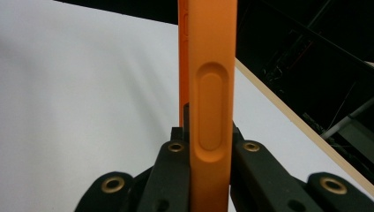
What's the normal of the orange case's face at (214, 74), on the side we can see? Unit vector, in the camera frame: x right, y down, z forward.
[-0.05, 0.29, -0.96]
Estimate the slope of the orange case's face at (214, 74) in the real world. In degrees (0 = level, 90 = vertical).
69 deg
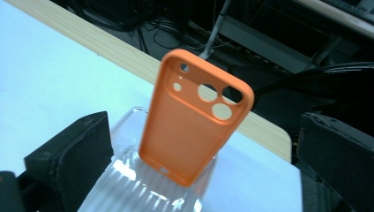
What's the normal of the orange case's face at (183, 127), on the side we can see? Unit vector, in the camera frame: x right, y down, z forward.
[-0.37, 0.53, -0.77]
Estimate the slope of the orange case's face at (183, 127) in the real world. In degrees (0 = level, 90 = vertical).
85 deg
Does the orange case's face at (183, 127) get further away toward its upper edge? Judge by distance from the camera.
no
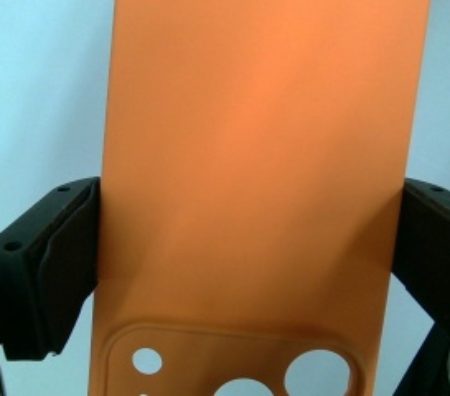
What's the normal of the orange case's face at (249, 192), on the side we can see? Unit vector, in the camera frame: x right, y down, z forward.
[0.02, 0.10, -0.99]
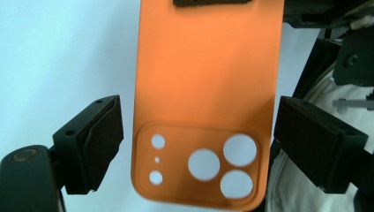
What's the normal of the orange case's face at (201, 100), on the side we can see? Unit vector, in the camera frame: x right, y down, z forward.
[-0.09, 0.05, -1.00]
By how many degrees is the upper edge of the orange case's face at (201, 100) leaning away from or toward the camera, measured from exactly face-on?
toward by 1 deg
